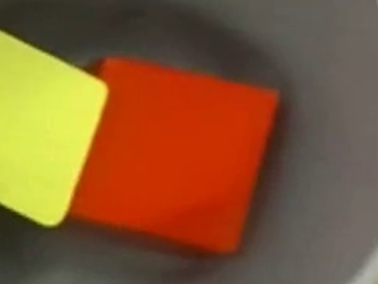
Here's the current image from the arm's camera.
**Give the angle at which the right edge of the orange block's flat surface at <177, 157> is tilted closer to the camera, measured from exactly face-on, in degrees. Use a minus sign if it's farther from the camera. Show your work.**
Normal (right, down, forward): (0.40, -0.02, -0.92)
Result: -23

